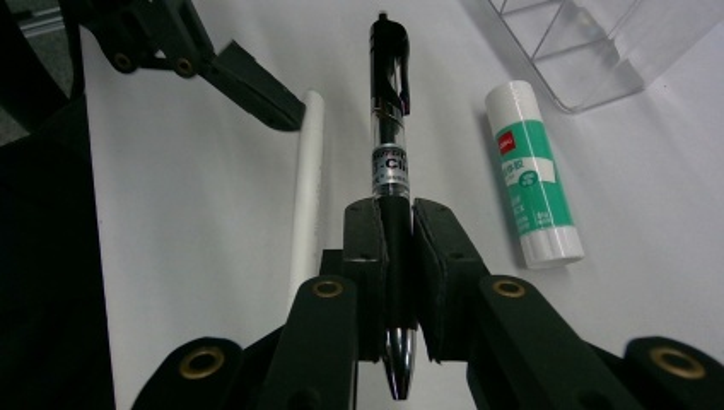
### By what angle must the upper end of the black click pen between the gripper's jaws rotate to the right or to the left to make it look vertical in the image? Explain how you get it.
Ends: upper [383, 12]; lower [403, 398]
Result: Turn it 3° right.

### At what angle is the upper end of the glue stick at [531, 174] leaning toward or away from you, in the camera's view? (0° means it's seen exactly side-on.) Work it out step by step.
Ends: upper [506, 84]; lower [555, 266]
Axis, lower to upper (right, down, forward): x=-0.08, y=-0.93, z=0.36
Result: 22° away.

